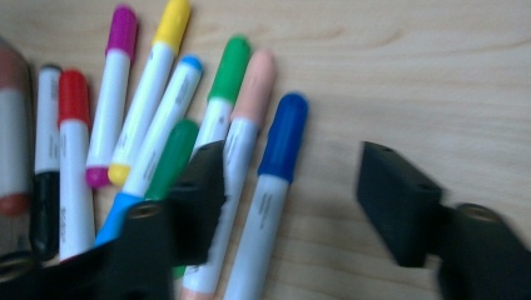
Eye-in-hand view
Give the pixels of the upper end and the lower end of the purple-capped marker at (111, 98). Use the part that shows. (129, 6) and (94, 188)
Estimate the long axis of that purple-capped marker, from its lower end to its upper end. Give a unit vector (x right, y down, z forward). x=-0.06, y=-0.92, z=0.38
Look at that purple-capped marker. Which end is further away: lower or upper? upper
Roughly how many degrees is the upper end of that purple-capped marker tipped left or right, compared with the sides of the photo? right by 11°
